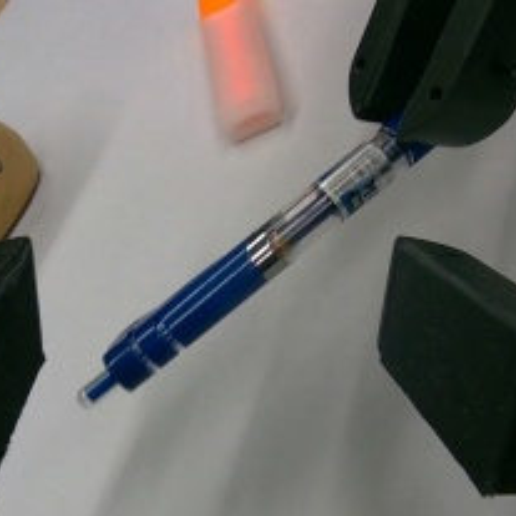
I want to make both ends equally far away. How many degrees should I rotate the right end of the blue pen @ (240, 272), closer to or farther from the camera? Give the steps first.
Ends: right (415, 131); left (81, 400)
Axis, left to right (right, down, forward): (0.78, -0.63, 0.09)
Result: turn it 3 deg closer to the camera
